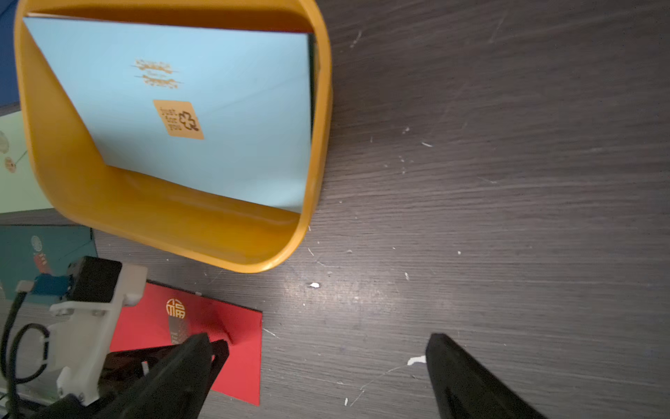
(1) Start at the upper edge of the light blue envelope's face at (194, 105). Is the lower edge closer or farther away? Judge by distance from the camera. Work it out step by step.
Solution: Normal (right, down, forward): [-0.24, 0.58, -0.78]
Result: farther away
